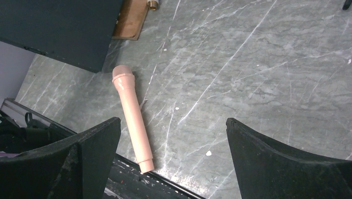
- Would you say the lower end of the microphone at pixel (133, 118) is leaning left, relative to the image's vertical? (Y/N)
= N
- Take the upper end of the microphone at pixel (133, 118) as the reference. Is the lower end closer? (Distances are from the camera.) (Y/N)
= Y
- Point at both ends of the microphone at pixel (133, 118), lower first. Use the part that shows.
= (148, 171) and (119, 65)
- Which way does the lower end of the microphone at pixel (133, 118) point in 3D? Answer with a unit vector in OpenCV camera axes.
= x=0.32, y=0.90, z=-0.29
